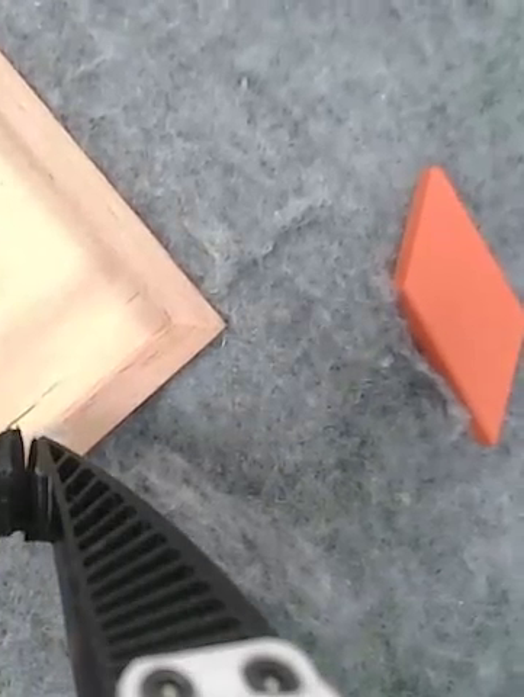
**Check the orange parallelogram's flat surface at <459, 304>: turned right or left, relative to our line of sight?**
right

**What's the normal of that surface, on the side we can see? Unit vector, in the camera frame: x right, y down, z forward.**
[0.39, -0.01, -0.92]

